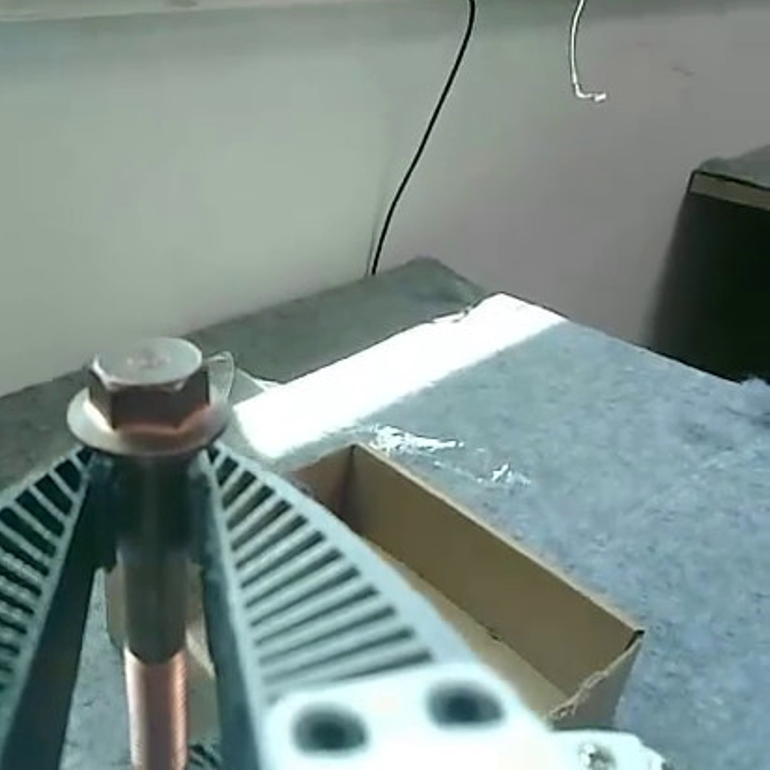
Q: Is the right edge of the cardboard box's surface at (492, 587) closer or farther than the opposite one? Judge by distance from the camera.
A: closer
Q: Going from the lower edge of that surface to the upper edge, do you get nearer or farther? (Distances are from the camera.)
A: nearer
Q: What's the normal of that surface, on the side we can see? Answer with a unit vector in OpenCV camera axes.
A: [-0.67, 0.26, -0.69]
